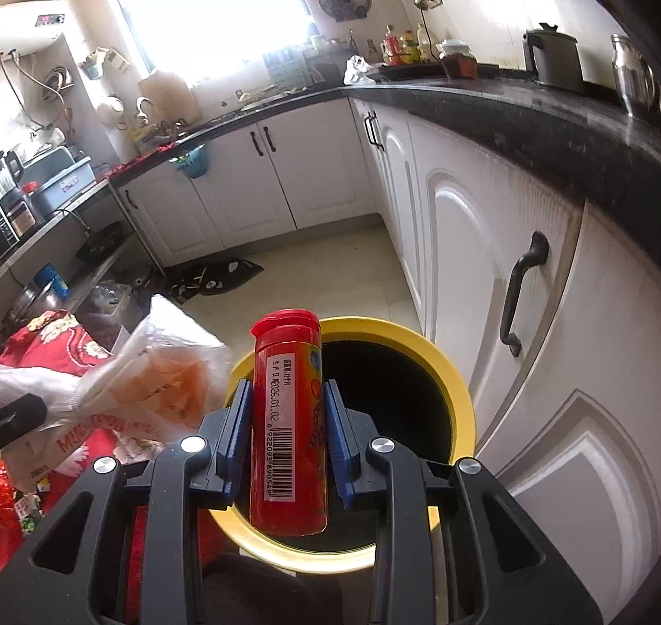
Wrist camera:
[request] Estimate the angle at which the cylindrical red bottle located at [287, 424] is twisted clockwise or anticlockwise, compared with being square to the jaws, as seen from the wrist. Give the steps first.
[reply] Ends: upper [287, 308]; lower [287, 537]
Axis, lower to upper (right, down, forward): [-0.07, -0.87, 0.48]
Fingers: [-0.14, -0.25, 0.96]
Result: 0°
